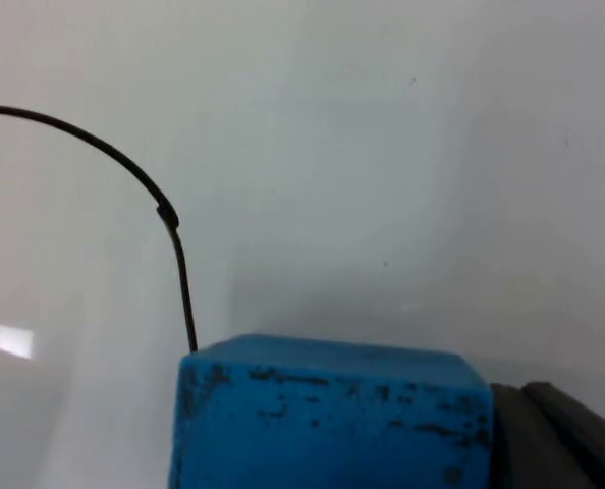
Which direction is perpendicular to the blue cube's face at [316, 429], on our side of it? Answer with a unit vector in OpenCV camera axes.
[-0.16, -0.15, -0.98]

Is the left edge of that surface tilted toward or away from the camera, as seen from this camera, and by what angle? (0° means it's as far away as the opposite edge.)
8° away from the camera.

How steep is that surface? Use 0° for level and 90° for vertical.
4°.

